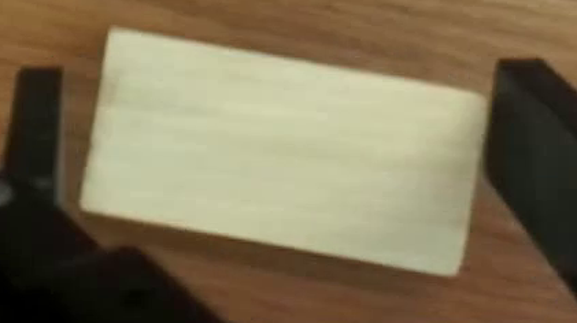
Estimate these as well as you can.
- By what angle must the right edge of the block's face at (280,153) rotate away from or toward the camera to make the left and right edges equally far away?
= turn it toward the camera by 8 degrees
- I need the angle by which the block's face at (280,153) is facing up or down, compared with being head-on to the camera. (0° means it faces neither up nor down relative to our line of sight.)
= down by 6 degrees
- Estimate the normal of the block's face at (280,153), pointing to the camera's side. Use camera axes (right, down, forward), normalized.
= x=0.14, y=0.11, z=-0.98
